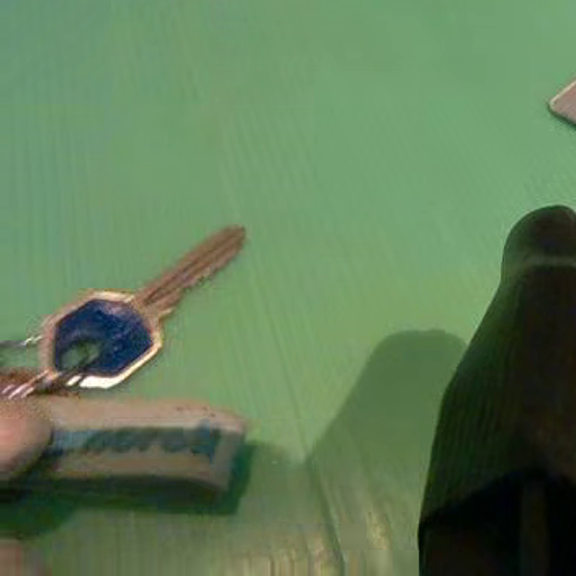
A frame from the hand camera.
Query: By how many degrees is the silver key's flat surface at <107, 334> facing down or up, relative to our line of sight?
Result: up by 32 degrees
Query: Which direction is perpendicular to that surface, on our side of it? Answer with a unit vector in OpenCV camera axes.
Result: (0.06, -0.56, -0.82)
